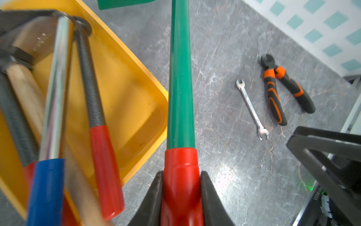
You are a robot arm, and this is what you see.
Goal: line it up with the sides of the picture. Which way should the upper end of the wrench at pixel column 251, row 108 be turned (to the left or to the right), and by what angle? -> turn it right by 25 deg
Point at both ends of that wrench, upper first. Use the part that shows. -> column 237, row 79 and column 266, row 139
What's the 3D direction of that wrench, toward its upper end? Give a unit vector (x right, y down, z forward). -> [-0.38, -0.91, 0.13]
